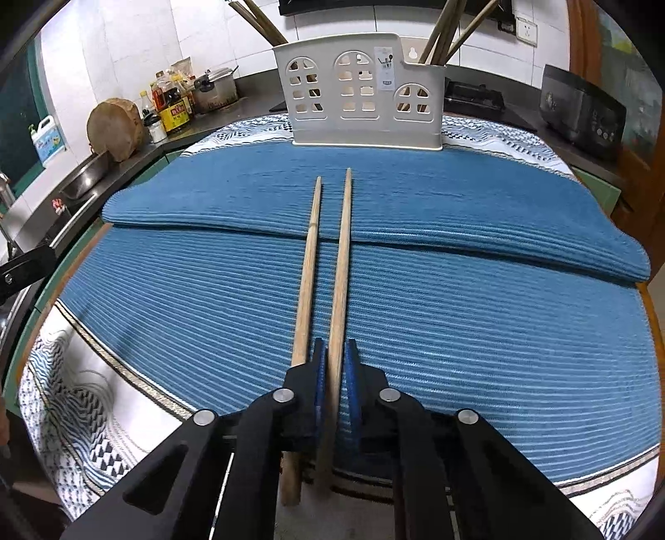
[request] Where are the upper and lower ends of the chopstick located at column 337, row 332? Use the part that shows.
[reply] column 349, row 168 and column 322, row 494
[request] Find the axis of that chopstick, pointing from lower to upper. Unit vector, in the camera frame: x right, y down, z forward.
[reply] (0.08, -0.79, 0.61)
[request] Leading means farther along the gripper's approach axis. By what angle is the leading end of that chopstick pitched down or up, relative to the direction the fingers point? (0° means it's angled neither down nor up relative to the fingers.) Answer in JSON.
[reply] {"direction": "up", "degrees": 40}
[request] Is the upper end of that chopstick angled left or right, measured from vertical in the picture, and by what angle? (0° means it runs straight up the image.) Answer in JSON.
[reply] {"direction": "right", "degrees": 5}
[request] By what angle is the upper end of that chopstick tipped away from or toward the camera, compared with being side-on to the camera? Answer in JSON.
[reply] {"direction": "away", "degrees": 37}
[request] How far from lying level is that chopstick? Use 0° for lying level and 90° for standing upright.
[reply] 1 deg
